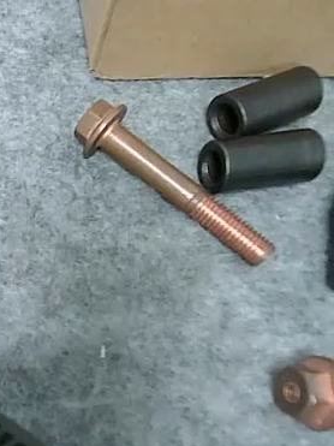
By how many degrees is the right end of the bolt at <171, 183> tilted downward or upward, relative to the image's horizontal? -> 39° downward
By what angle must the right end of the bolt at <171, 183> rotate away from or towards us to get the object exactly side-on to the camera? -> Turn it 4° away from us
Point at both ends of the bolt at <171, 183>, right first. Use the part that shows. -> <265, 258> and <84, 114>
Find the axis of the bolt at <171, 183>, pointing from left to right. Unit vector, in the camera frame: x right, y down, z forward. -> x=0.75, y=0.66, z=-0.03
